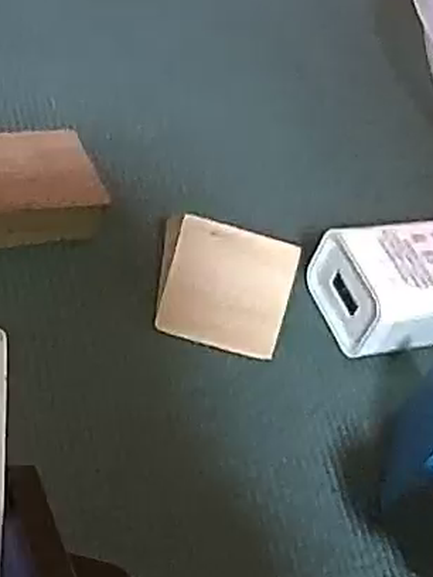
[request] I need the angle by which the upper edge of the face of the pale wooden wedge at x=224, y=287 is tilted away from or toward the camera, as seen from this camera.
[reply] toward the camera by 5°
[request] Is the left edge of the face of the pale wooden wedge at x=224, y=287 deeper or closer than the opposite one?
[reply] closer
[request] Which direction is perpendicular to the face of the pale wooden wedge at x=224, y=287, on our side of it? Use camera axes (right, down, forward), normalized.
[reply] (0.22, 0.08, -0.97)
